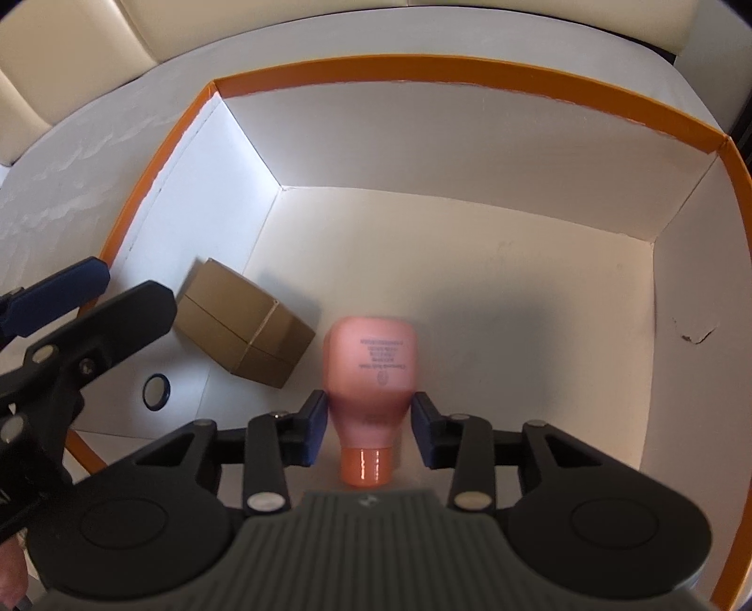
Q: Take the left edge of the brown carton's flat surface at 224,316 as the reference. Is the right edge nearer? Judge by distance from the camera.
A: yes
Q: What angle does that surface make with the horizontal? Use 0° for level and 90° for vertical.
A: 1°
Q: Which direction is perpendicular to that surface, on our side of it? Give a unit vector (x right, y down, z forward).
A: x=-0.16, y=-0.35, z=-0.92
